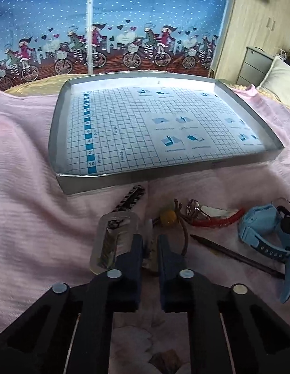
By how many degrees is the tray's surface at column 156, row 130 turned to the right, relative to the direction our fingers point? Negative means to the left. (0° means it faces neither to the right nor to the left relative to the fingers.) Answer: 9
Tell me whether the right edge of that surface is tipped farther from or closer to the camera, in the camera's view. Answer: farther
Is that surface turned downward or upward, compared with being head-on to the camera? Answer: up
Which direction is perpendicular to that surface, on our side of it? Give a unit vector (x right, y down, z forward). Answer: (0.11, -0.53, -0.84)
